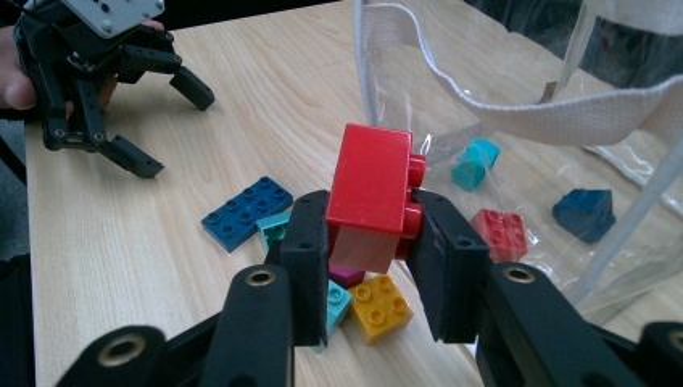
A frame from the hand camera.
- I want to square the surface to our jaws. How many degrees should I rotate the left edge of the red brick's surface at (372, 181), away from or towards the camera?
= turn it away from the camera by 1 deg
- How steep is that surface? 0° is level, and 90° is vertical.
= 10 deg
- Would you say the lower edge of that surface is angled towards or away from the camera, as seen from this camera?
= towards the camera
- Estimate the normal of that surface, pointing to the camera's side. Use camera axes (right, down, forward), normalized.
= x=0.02, y=-0.49, z=-0.87
